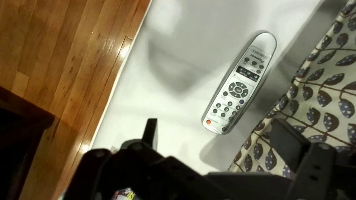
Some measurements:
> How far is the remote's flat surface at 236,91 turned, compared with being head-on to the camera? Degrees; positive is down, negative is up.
9
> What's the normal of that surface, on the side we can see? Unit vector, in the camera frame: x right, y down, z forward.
(-0.05, 0.19, -0.98)
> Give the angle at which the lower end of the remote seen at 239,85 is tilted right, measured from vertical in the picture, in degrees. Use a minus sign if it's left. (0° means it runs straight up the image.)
-29
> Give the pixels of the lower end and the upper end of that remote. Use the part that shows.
213,132 and 268,32
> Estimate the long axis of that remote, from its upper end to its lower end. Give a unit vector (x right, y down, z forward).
(-0.44, 0.88, 0.19)
